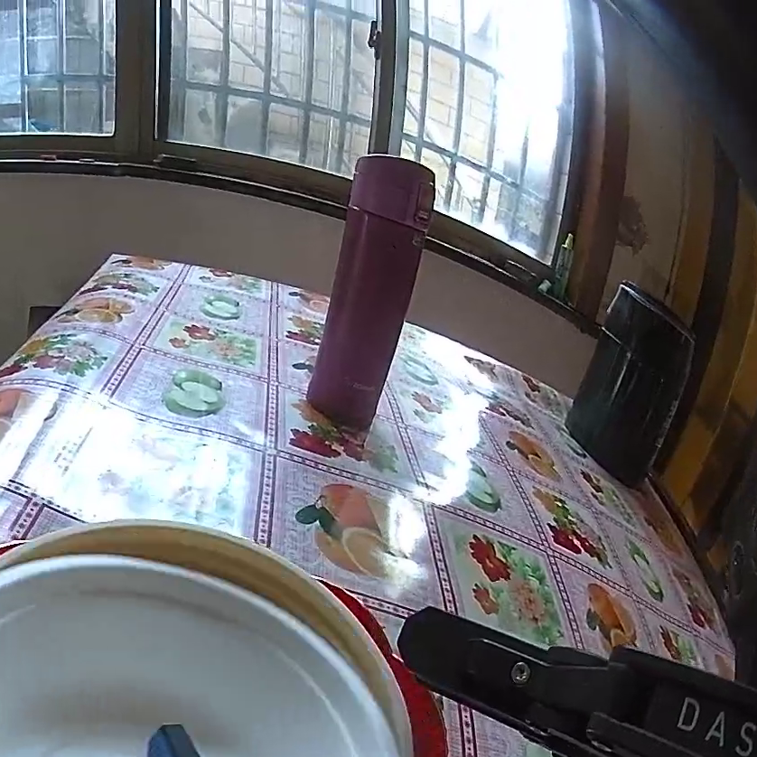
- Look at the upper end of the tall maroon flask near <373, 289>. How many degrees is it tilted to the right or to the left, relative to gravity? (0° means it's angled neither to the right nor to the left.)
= 2° left.
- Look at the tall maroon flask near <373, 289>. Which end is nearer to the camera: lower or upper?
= Upper.
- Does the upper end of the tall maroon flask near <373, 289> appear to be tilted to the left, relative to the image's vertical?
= Nope.
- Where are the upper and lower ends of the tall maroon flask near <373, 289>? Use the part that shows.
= <396, 155> and <338, 423>
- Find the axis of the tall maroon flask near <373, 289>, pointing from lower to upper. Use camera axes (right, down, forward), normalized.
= x=0.33, y=-0.89, z=-0.32
